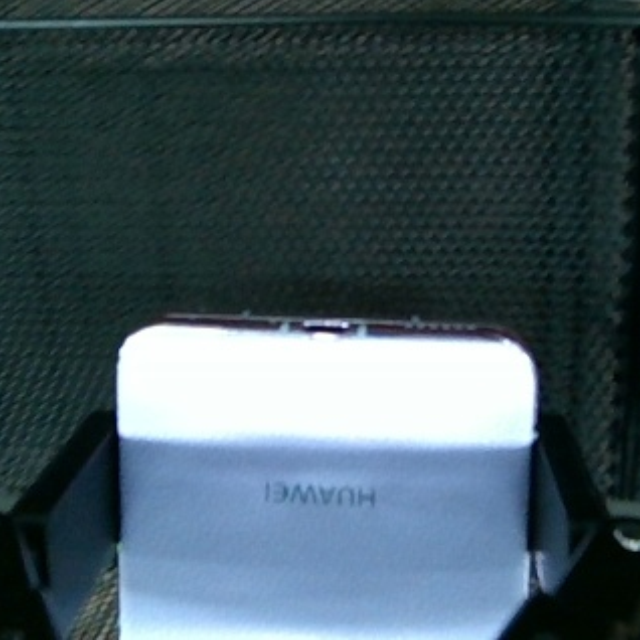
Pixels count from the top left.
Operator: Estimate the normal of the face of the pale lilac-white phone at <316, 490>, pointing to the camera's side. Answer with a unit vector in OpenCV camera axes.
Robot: (-0.11, 0.33, -0.94)
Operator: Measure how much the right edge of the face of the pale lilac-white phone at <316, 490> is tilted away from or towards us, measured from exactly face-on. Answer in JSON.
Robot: {"direction": "towards", "degrees": 7}
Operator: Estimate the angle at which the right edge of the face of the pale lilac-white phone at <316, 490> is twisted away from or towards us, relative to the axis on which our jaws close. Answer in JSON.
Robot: {"direction": "towards", "degrees": 2}
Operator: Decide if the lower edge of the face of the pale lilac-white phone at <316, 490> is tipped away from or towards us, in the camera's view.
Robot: away
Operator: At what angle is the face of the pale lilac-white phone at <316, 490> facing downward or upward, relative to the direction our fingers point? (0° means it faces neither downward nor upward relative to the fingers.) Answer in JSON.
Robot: {"direction": "down", "degrees": 1}
